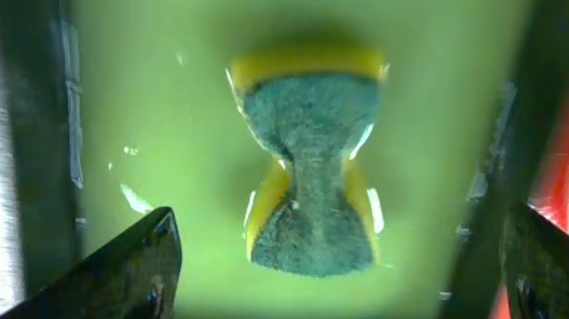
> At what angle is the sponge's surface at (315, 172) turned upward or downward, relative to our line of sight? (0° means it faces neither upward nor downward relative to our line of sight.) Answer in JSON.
{"direction": "down", "degrees": 36}
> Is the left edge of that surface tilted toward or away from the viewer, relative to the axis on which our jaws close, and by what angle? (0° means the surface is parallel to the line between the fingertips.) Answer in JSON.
{"direction": "toward", "degrees": 2}
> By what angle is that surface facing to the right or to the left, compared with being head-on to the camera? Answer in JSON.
{"direction": "left", "degrees": 1}
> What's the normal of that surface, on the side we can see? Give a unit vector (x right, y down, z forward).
x=-0.07, y=0.56, z=-0.82
